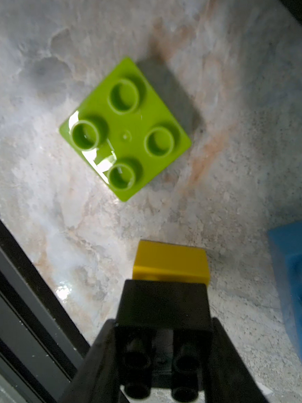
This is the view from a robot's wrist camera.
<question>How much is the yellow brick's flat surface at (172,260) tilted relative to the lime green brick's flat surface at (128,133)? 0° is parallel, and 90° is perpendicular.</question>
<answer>83°</answer>
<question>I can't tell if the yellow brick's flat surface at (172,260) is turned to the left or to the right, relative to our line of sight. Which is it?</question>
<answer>right</answer>
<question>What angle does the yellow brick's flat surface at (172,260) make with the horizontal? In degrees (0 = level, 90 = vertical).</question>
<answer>82°</answer>
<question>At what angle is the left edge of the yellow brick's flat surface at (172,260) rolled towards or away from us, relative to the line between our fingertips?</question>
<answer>towards by 6°</answer>
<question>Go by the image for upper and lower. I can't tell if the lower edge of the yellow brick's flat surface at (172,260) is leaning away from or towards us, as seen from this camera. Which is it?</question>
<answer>towards</answer>
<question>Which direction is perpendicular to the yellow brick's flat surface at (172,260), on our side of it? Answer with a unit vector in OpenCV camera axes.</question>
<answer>x=0.08, y=-0.84, z=-0.54</answer>
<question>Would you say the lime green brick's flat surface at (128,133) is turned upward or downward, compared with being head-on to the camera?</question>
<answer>down</answer>
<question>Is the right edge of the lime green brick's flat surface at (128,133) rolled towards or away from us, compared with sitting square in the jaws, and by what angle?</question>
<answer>away by 2°</answer>
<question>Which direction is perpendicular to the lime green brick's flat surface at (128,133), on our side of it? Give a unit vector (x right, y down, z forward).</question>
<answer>x=0.00, y=0.44, z=-0.90</answer>
